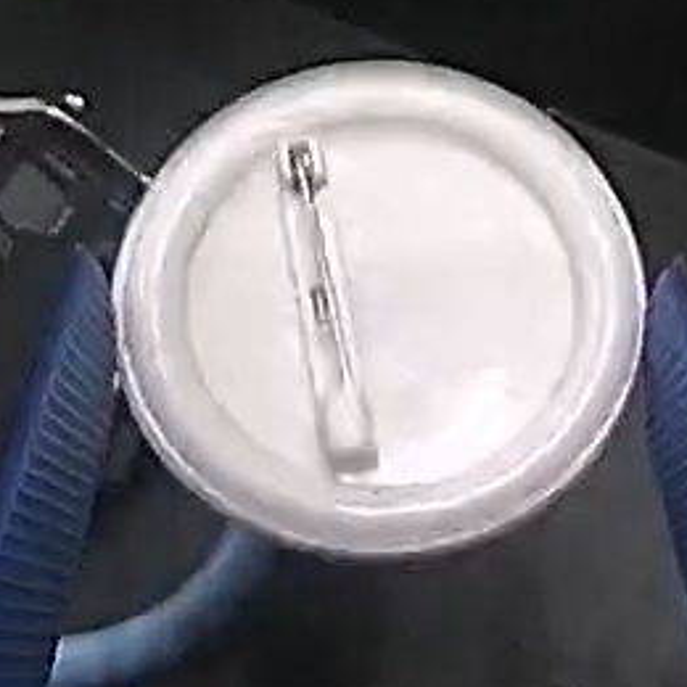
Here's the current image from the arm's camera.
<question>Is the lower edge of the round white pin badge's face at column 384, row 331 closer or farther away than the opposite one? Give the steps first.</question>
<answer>Normal (right, down, forward): x=-0.02, y=-0.33, z=-0.94
Result: Closer</answer>
